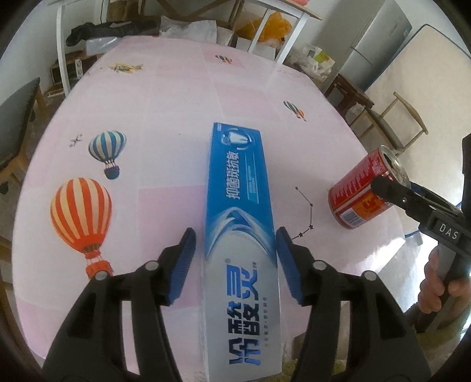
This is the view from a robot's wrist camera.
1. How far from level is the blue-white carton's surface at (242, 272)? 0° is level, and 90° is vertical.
6 deg
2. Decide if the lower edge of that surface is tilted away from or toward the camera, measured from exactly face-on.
toward
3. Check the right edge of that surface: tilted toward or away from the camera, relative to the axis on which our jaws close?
away
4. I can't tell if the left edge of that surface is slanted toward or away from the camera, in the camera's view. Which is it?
toward
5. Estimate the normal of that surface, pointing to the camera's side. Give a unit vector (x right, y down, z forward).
(0.23, -0.55, -0.80)
